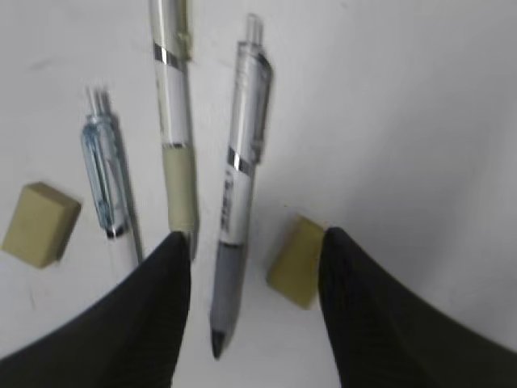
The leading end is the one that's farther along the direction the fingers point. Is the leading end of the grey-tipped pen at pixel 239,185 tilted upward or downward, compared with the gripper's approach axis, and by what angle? 74° up
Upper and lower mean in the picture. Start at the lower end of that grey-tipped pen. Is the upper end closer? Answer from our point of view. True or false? True
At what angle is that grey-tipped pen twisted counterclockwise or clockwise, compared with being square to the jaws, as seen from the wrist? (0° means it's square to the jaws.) 7° CW
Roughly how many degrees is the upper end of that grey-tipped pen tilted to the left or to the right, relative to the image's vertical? 7° right
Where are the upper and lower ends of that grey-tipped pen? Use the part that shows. 259,14 and 219,358
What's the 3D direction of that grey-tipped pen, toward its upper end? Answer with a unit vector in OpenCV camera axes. x=0.12, y=-0.98, z=-0.18
